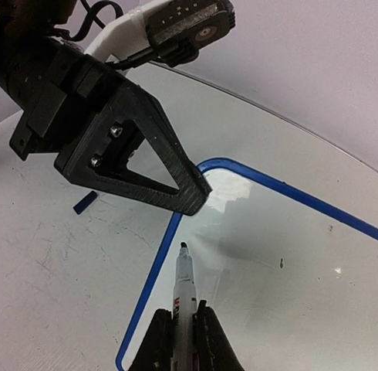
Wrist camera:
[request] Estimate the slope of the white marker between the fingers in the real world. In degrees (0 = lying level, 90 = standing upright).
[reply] 29 deg.
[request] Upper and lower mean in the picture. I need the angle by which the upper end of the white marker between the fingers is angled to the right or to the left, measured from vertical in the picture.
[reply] 1 deg to the right.
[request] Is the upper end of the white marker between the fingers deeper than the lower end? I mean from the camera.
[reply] Yes.
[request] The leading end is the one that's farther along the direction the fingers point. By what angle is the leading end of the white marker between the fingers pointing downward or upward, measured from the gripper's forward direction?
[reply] 7 deg downward.
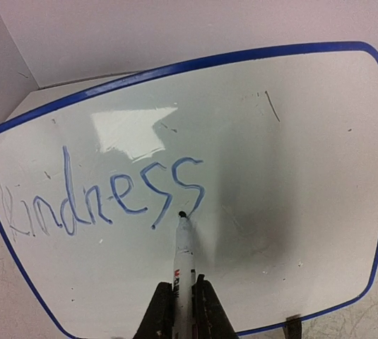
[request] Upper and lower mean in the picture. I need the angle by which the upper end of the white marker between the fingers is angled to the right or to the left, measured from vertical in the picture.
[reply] 0 deg.
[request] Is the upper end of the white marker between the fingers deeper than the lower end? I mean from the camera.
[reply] Yes.
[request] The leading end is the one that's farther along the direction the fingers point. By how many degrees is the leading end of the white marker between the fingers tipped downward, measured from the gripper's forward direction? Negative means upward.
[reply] 13
